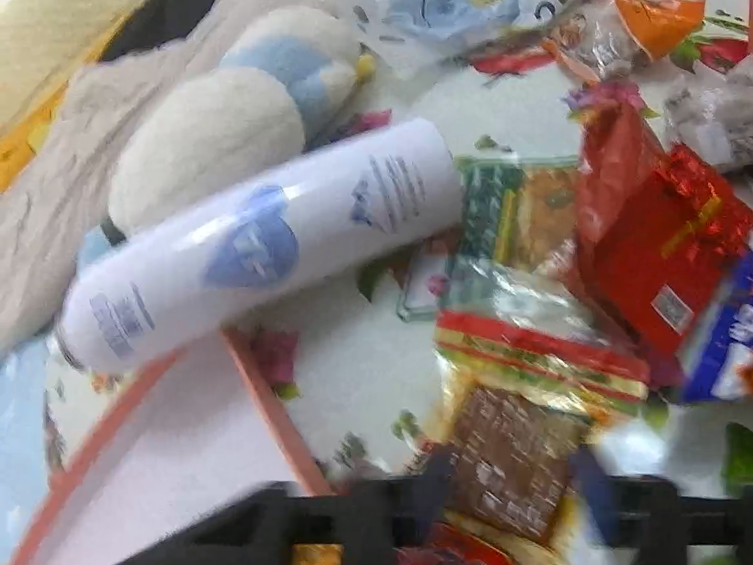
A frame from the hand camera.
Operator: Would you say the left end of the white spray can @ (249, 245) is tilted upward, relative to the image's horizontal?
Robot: No.
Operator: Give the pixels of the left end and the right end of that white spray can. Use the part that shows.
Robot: (61, 353) and (454, 163)
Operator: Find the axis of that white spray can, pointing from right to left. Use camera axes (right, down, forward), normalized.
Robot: [-0.92, 0.39, -0.07]
